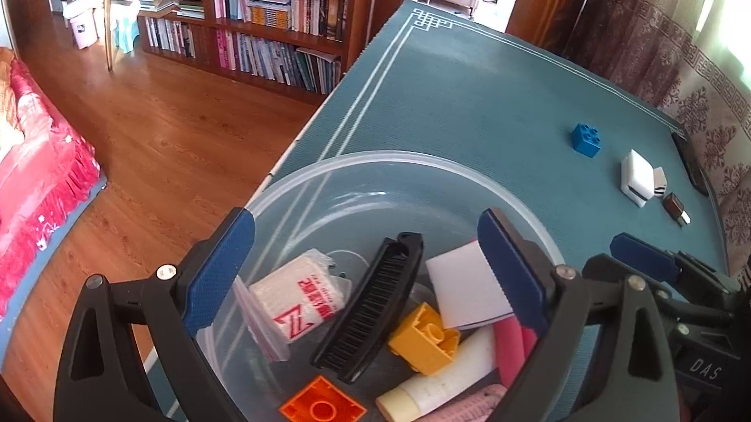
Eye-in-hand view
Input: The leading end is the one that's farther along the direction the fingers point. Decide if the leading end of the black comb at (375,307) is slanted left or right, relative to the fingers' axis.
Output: right
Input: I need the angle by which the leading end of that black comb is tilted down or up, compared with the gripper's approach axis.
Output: 26° up
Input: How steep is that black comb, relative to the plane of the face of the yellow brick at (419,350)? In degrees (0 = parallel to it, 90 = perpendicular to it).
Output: 44°
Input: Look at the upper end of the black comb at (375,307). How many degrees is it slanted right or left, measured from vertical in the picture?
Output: 30° right
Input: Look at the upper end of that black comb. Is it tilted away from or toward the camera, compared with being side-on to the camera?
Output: away from the camera
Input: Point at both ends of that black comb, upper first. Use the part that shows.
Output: (415,231) and (331,378)
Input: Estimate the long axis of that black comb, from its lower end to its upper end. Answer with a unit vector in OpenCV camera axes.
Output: x=0.45, y=-0.74, z=0.50
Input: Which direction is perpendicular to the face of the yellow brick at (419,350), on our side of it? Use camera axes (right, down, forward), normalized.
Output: x=-0.34, y=0.11, z=-0.93
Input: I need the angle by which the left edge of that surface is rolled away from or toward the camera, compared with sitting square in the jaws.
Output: 23° away from the camera
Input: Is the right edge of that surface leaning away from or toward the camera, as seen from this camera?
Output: toward the camera
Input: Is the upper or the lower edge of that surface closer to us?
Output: the upper edge
